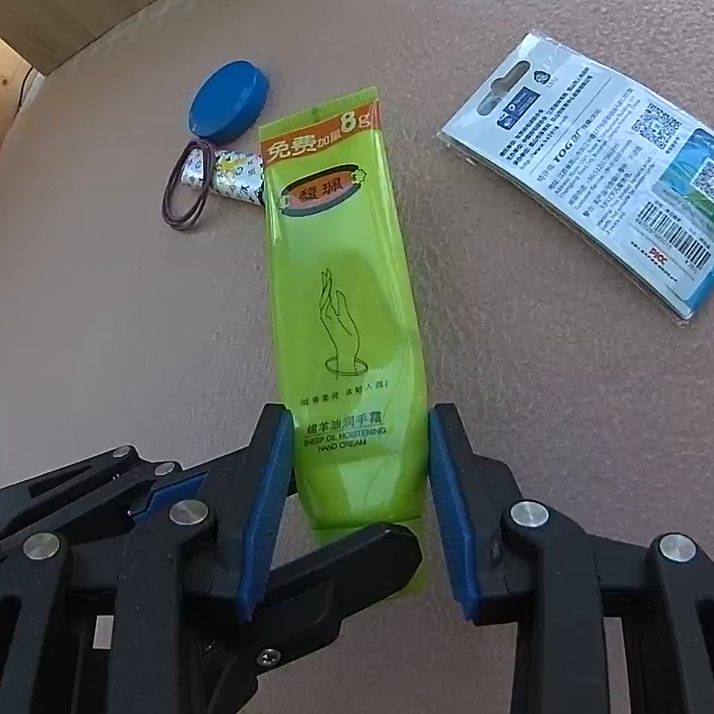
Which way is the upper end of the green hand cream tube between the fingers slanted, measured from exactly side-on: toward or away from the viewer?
Away

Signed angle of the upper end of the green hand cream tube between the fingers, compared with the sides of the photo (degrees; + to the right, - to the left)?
-9

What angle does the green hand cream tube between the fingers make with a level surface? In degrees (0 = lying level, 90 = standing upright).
1 degree

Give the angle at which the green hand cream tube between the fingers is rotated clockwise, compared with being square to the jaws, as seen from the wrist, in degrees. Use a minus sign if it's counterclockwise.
-11

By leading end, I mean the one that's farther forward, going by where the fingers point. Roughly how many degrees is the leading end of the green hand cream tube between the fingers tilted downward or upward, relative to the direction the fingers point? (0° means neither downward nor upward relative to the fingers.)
50 degrees up

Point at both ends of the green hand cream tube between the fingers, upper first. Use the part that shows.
(311,94) and (380,547)

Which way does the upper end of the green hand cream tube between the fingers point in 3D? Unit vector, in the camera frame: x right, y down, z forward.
[-0.15, -0.95, 0.29]

